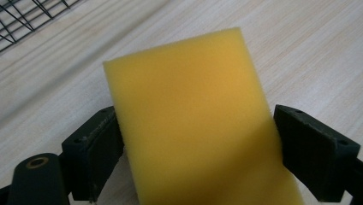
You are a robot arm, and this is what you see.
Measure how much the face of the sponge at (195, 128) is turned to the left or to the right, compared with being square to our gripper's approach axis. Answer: Right by 4 deg
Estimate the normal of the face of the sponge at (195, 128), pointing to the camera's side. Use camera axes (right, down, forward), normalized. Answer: [0.06, -0.12, -0.99]
